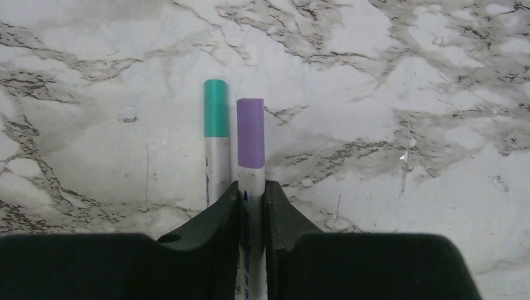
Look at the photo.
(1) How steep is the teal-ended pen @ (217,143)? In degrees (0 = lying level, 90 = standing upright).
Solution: 1 degree.
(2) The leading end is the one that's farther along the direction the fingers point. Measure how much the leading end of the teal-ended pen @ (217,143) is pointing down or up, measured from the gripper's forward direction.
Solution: 42 degrees up.
